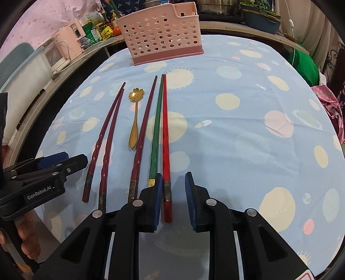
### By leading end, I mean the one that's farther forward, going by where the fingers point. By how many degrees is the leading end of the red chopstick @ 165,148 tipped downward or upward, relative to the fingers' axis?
43 degrees upward

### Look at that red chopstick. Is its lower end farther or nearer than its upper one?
nearer

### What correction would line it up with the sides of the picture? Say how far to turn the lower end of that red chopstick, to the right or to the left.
turn it 1 degree to the left

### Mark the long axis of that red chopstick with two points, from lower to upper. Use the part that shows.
168,222 and 164,74

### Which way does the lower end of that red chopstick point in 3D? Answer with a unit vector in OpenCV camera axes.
[0.05, 0.83, -0.56]

